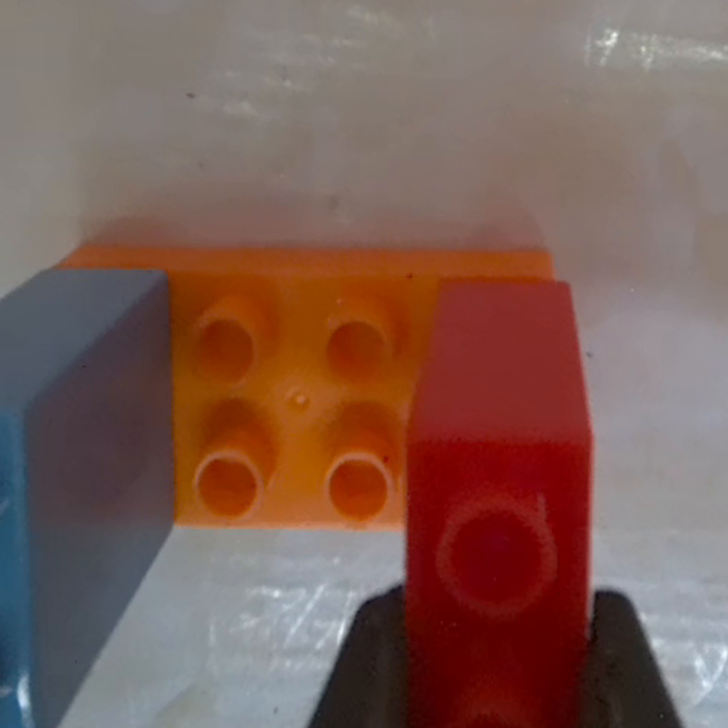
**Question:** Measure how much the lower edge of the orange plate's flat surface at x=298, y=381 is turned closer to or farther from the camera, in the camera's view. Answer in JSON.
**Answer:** {"direction": "farther", "degrees": 19}

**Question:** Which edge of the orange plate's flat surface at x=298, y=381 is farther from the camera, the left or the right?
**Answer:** The left edge.

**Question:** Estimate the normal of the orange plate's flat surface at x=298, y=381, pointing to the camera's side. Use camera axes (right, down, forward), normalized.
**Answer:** (-0.13, 0.31, -0.94)

